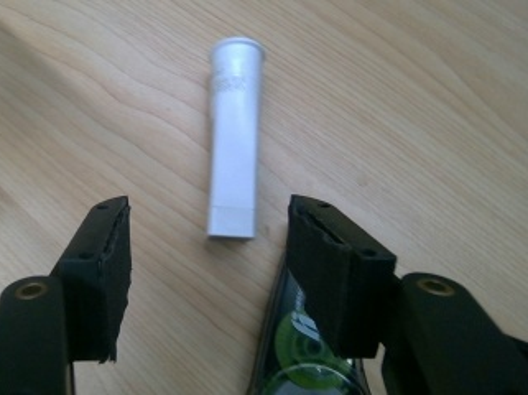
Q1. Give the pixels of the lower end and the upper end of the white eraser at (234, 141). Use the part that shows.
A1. (233, 237) and (236, 38)

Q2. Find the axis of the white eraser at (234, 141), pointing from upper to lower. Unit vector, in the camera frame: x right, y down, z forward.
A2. (0.00, 0.98, -0.21)

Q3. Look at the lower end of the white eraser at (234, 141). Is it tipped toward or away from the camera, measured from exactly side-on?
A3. toward

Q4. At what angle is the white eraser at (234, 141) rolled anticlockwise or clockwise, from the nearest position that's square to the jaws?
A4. 3° clockwise

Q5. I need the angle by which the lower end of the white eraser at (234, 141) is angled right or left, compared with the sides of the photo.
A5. 1° left

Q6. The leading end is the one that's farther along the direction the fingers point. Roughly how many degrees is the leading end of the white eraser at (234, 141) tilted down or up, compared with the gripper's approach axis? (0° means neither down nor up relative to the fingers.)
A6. 60° up

